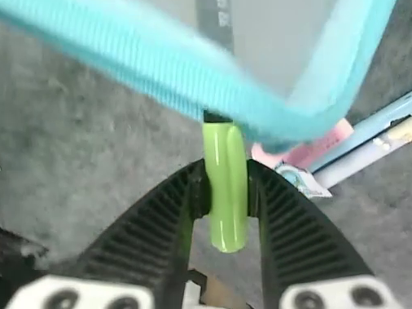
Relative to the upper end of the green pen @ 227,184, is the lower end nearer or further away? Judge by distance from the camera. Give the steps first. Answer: Ends: lower 230,252; upper 224,121
Axis, upper to lower (right, down, forward): [0.06, 0.96, 0.26]
Result: further away
